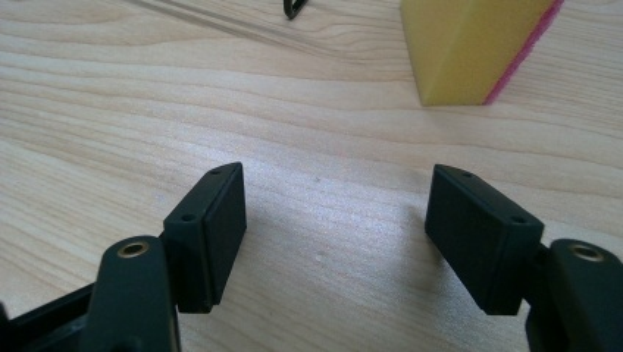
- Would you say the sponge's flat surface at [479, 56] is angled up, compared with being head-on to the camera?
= no
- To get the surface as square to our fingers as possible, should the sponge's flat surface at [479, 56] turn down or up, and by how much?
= turn it up by 44°
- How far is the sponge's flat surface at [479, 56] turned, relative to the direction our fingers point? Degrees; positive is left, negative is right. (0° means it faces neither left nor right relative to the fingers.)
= 1
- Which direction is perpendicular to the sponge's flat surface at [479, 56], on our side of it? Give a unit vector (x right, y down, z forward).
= (-0.02, 0.88, -0.47)
